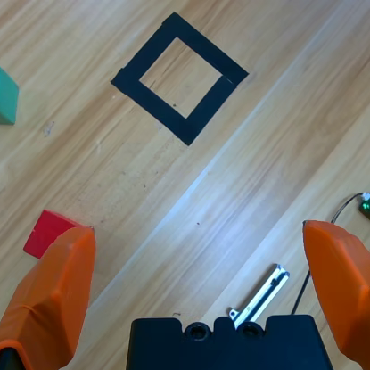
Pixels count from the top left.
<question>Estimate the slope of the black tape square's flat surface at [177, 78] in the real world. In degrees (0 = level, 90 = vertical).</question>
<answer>0°.</answer>
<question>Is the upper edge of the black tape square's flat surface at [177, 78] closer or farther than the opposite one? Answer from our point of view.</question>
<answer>Farther.</answer>
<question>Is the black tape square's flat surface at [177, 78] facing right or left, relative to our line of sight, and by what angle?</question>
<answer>Right by 4°.</answer>
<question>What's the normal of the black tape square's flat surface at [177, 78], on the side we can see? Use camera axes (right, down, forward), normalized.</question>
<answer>x=0.09, y=-0.16, z=-0.98</answer>
